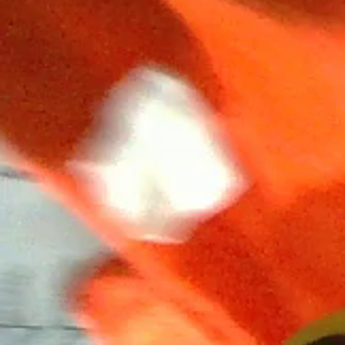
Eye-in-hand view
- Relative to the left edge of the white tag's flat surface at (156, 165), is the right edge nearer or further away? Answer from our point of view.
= nearer
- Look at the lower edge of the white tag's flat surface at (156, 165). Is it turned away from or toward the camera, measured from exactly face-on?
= away
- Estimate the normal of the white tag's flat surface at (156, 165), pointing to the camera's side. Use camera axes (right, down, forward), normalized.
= x=-0.13, y=0.43, z=-0.90
